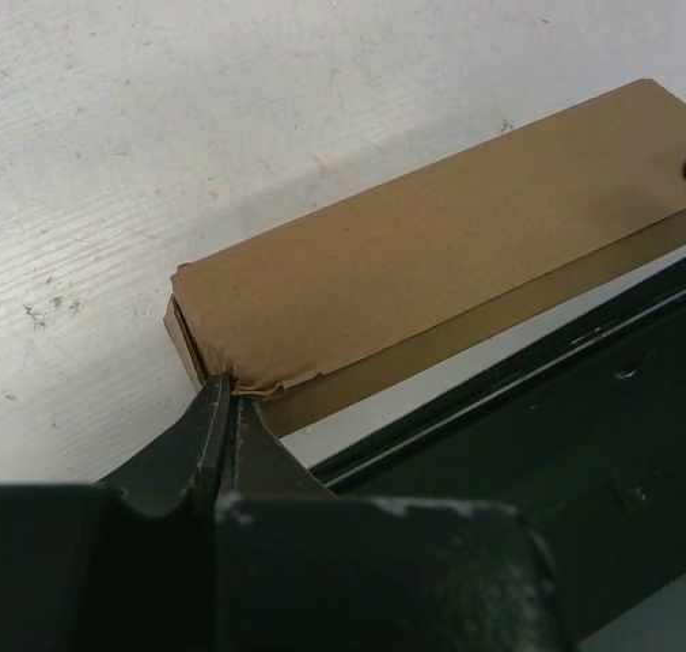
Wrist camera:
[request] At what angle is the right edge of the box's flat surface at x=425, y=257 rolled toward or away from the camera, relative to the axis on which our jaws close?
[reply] Away from the camera by 1 deg.
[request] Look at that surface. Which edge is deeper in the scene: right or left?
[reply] The right edge.
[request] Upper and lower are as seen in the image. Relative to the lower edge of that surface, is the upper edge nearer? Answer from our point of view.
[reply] No.
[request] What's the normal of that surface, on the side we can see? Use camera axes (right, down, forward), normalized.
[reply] (0.17, -0.42, -0.89)
